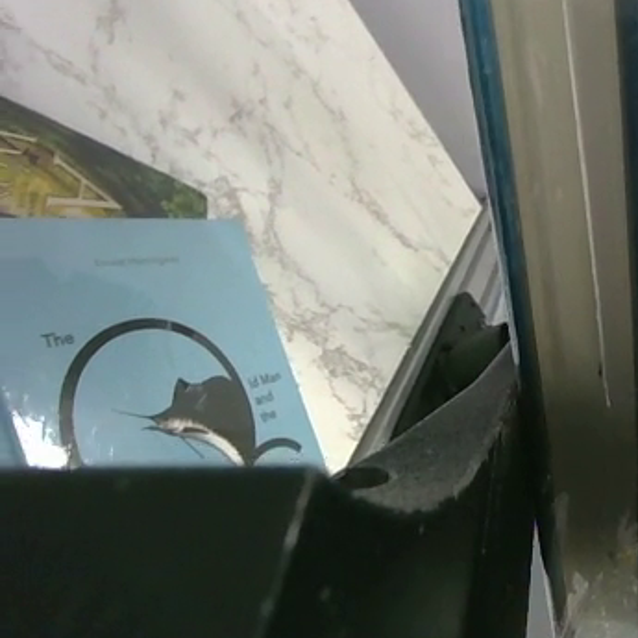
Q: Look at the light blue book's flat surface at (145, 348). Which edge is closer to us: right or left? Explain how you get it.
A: Normal (right, down, forward): (0.74, -0.33, -0.58)
Result: Left
